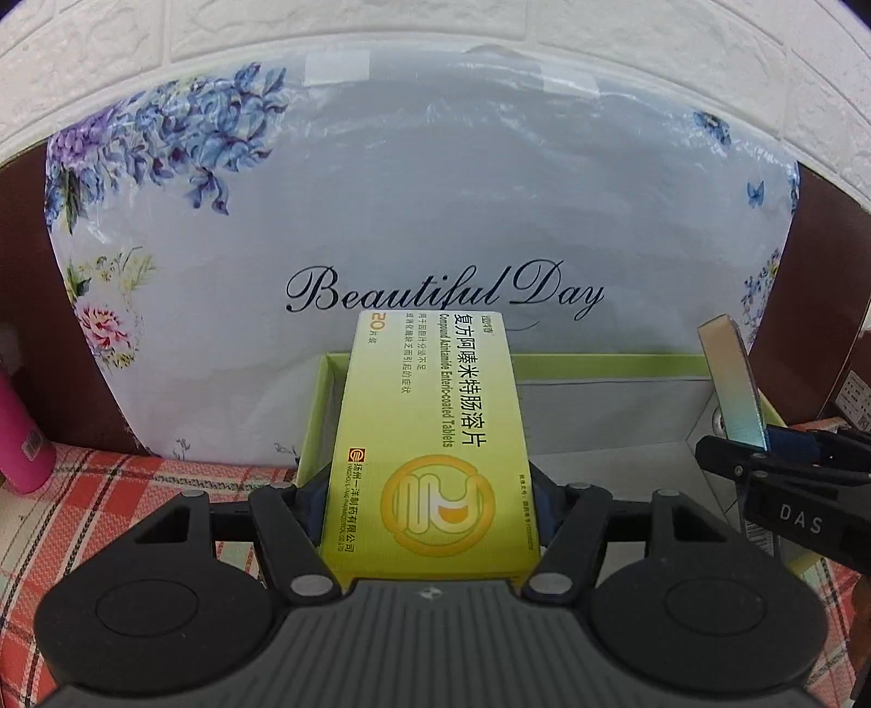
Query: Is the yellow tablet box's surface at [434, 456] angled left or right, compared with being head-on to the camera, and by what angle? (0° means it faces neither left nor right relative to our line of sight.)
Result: right by 4 degrees
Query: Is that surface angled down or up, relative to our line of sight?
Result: up
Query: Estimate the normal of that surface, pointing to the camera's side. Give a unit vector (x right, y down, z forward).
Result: x=0.06, y=-0.70, z=-0.72
